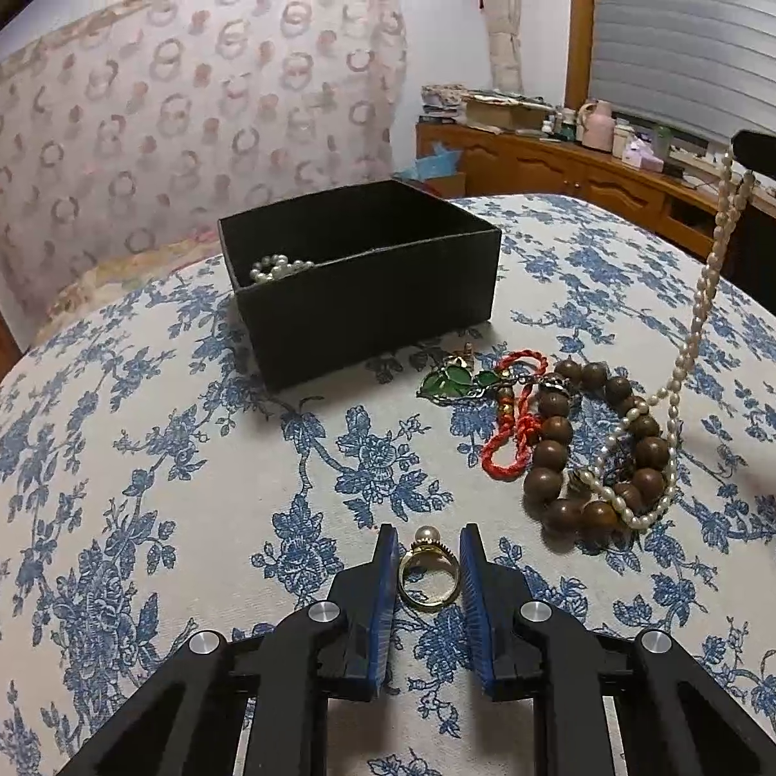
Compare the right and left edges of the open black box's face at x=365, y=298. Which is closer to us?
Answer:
Left
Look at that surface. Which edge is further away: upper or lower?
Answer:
Lower
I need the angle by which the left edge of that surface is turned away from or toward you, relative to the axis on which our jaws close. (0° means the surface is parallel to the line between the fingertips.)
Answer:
Toward by 30°
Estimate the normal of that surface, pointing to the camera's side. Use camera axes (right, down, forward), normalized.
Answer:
x=0.43, y=0.62, z=-0.66
